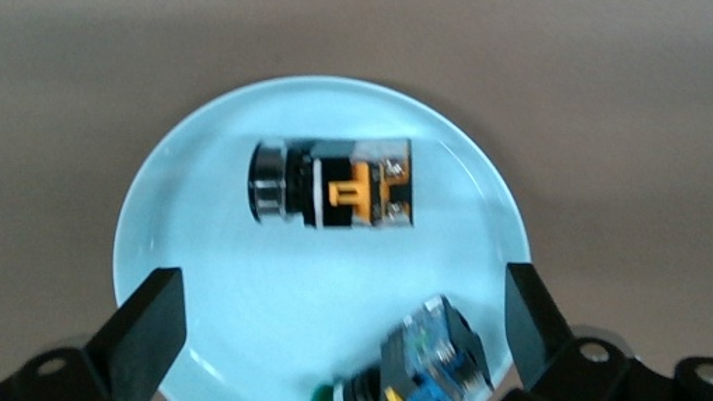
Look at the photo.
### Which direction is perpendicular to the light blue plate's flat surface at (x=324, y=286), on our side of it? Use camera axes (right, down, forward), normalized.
x=-0.08, y=0.38, z=-0.92

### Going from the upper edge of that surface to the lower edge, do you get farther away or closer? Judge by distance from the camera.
farther away

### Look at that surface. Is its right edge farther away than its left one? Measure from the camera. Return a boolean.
false

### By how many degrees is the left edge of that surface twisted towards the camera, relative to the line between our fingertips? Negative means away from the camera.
-2

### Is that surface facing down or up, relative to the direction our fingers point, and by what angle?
4° down

